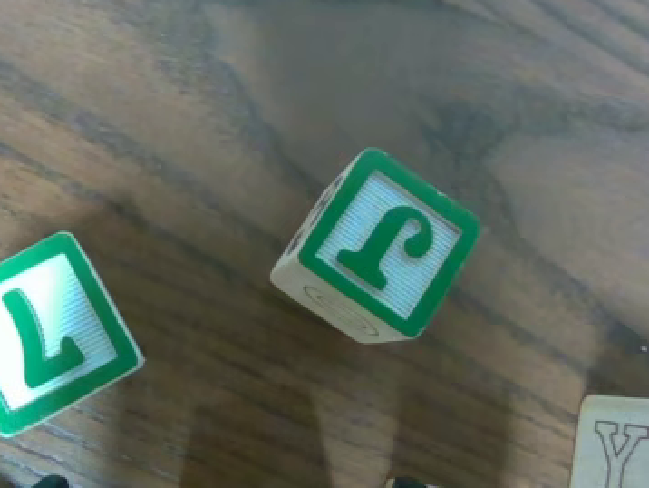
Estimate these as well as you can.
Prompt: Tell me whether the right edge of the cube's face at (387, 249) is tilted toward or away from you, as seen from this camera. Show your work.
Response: Normal (right, down, forward): [0.24, -0.22, -0.94]
Result: away from me

